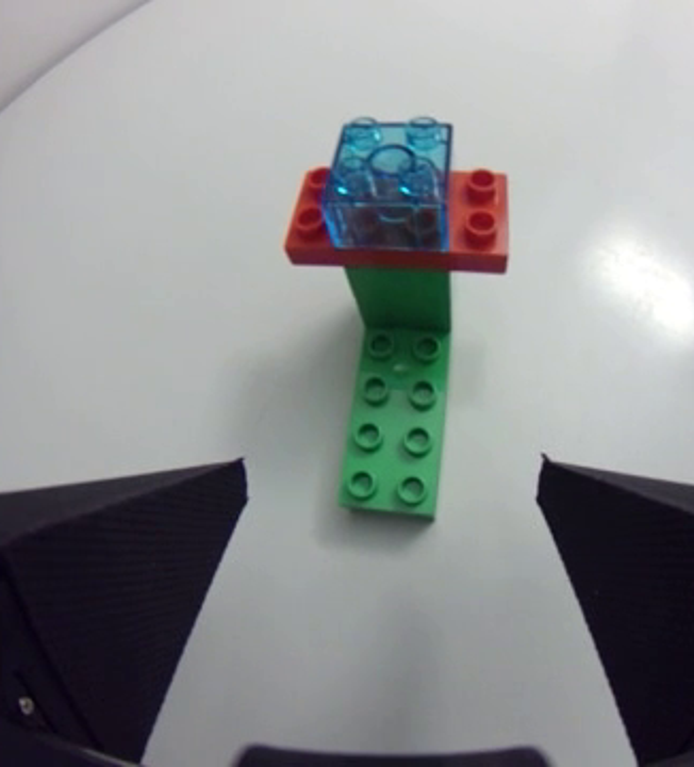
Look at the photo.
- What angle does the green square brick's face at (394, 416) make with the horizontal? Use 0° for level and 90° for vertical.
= 2 deg
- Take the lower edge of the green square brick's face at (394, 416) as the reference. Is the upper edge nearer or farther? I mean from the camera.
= farther
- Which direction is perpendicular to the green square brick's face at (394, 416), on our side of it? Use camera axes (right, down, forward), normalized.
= x=-0.17, y=-0.32, z=-0.93
